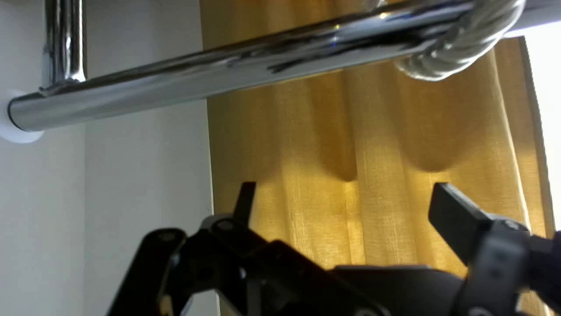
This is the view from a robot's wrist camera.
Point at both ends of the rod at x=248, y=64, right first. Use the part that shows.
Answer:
x=473, y=11 and x=12, y=120
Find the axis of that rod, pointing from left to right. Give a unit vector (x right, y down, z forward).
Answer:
[0.95, -0.14, -0.28]
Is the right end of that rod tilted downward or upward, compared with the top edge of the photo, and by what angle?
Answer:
Up by 13°.
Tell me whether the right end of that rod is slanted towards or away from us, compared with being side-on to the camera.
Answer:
Towards.
